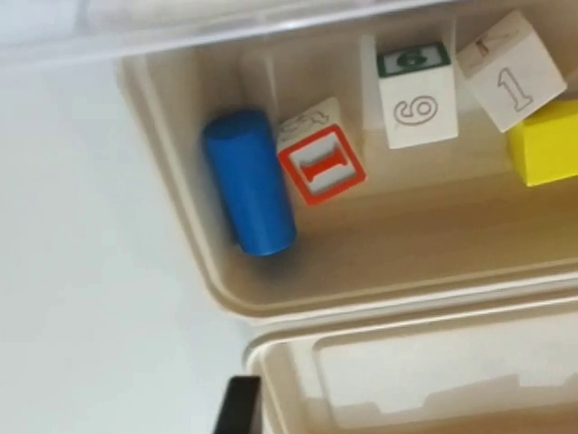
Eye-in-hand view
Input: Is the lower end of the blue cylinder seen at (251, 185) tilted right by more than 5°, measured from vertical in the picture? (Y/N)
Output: Y
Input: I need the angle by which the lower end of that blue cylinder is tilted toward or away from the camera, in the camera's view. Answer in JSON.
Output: {"direction": "away", "degrees": 26}
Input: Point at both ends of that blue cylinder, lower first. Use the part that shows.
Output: (272, 253) and (229, 113)
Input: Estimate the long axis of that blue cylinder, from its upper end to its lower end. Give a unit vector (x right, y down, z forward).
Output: [0.24, 0.84, 0.49]
